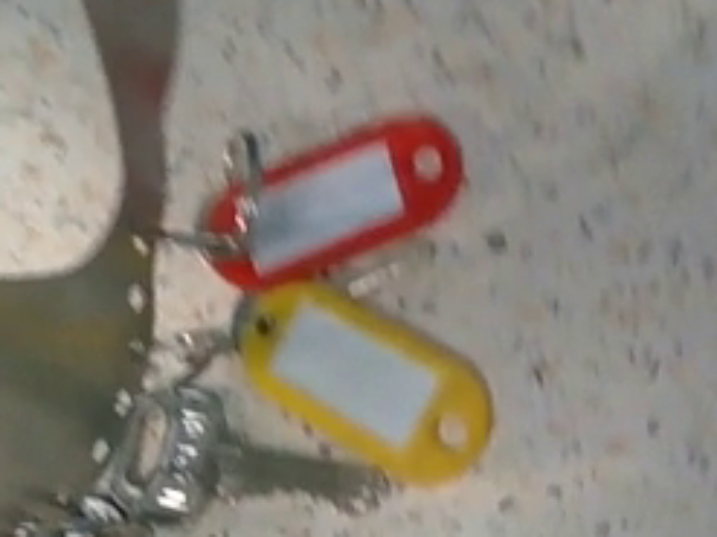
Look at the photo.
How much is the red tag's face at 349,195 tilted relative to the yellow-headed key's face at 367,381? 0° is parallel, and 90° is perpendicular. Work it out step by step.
Normal (right, down, forward): (-0.36, -0.25, -0.90)
Other normal: (-0.37, -0.21, -0.91)
Result: 2°
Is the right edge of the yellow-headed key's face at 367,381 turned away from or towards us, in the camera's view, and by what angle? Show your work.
Normal (right, down, forward): (-0.37, -0.21, -0.91)
Result: Towards by 21°
